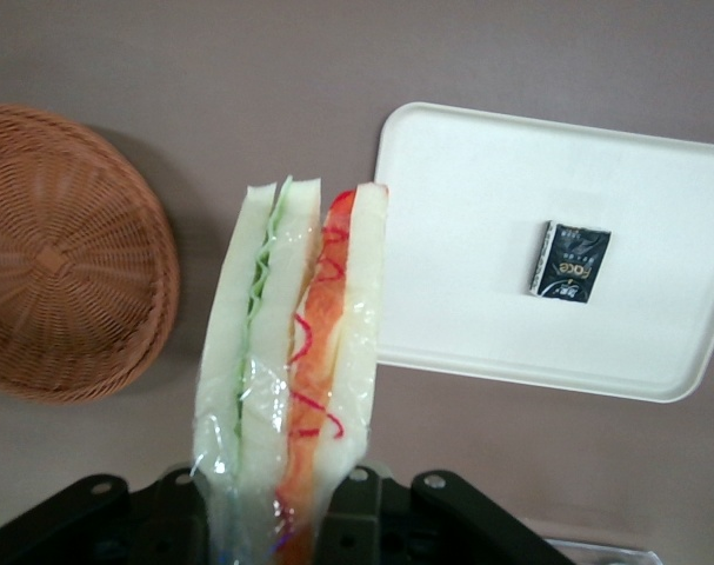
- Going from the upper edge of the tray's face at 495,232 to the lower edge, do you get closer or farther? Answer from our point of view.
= Farther
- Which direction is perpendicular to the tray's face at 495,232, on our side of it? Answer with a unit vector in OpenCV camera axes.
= [-0.01, 0.26, -0.96]
